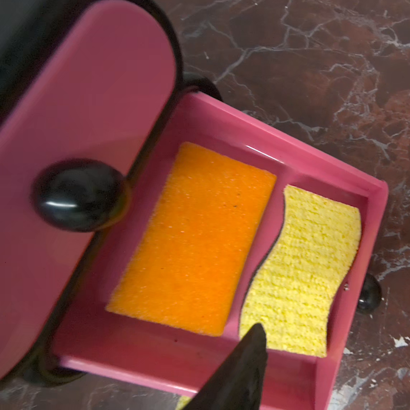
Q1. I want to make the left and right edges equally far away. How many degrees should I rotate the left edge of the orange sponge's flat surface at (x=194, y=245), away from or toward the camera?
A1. turn it toward the camera by 13°

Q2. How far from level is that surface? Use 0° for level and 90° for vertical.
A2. 20°

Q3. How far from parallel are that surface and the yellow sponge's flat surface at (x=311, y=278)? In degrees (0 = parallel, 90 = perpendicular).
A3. 3°

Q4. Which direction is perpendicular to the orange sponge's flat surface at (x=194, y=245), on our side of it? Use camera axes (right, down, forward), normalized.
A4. (-0.20, -0.11, -0.97)

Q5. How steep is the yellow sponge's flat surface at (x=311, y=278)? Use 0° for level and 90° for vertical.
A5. 17°

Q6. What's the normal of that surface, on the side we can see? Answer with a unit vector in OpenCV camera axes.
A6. (-0.24, -0.15, -0.96)

